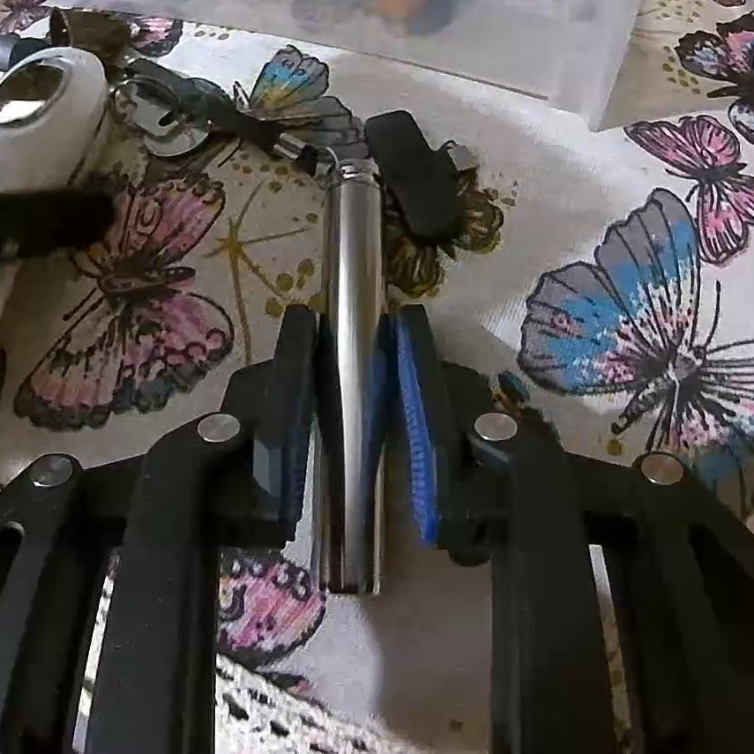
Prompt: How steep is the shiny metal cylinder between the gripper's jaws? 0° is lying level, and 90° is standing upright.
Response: 3 degrees.

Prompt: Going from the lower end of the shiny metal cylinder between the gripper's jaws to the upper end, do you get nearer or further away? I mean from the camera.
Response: Further away.

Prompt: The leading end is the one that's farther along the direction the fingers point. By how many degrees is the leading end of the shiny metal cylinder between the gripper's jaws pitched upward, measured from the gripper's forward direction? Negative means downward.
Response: 41

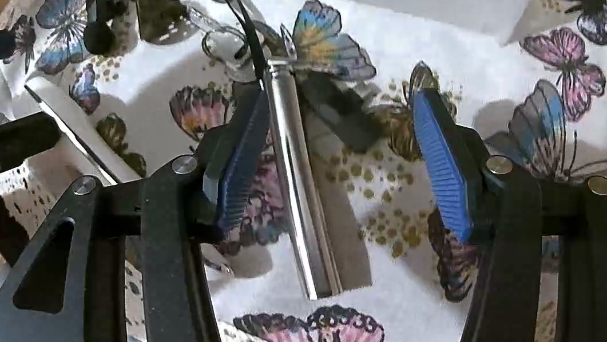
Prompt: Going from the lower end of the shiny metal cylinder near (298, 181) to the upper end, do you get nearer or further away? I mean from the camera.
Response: Further away.

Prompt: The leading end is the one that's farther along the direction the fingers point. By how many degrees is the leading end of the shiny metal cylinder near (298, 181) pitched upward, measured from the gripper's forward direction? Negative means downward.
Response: 37

